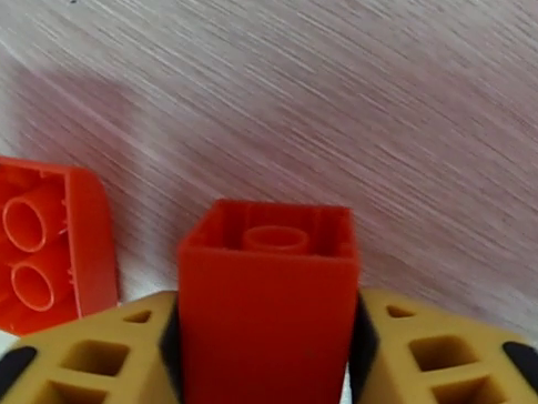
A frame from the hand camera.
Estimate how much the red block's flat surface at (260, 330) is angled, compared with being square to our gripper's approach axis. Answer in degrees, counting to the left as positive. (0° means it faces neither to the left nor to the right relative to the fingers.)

3

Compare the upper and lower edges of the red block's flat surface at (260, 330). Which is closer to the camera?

The upper edge

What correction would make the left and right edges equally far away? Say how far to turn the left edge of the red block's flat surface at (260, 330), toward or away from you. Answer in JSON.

{"turn": "toward", "degrees": 4}

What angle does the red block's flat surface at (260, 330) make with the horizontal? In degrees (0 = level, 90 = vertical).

5 deg

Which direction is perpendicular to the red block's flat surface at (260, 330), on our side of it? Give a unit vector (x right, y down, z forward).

[-0.04, 0.26, -0.96]

